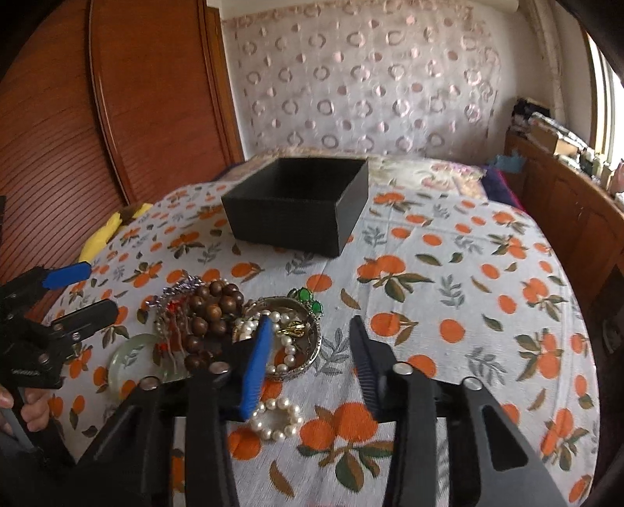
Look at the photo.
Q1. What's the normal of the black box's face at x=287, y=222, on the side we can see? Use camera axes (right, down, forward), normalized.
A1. x=-0.39, y=0.62, z=-0.68

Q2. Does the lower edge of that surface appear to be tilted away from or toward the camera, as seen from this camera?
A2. away

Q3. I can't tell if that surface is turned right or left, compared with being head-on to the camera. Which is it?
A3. left

